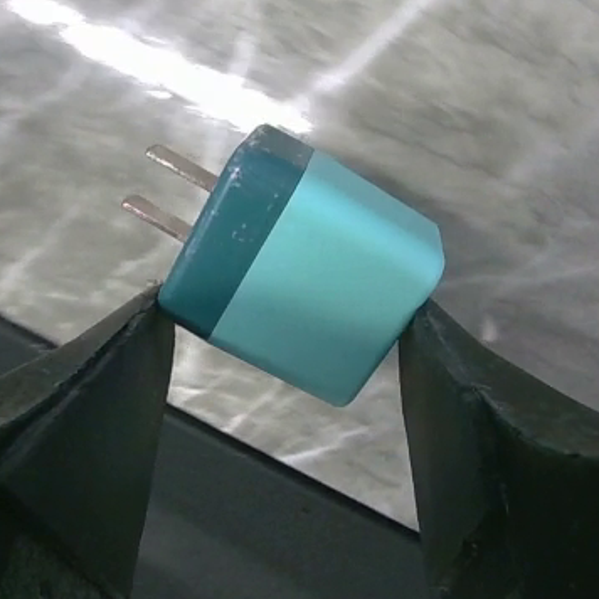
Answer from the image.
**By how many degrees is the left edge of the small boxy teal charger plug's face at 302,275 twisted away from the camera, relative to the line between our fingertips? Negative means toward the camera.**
3

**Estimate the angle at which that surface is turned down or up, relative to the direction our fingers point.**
up by 31 degrees

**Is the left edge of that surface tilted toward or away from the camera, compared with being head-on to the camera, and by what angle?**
away by 4 degrees

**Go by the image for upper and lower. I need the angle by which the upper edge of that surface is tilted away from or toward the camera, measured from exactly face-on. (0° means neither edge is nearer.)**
toward by 23 degrees

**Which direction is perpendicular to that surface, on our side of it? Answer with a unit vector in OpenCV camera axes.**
[-0.07, 0.43, -0.90]

